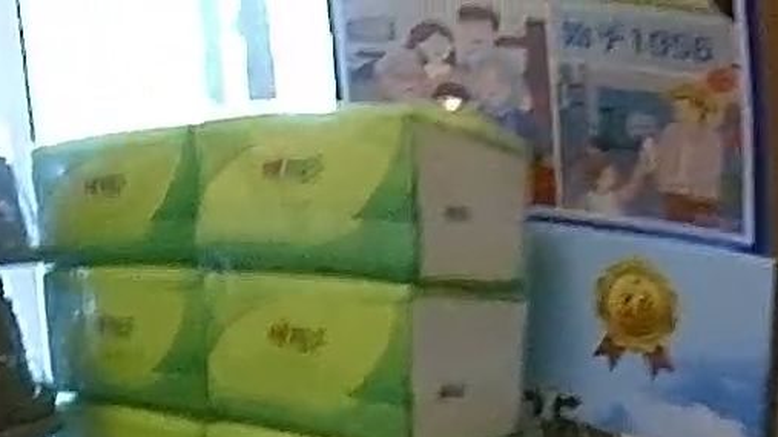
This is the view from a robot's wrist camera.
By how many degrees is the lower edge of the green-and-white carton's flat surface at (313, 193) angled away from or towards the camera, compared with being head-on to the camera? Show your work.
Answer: Normal (right, down, forward): x=-0.60, y=-0.03, z=-0.80
Result: Towards by 2 deg.
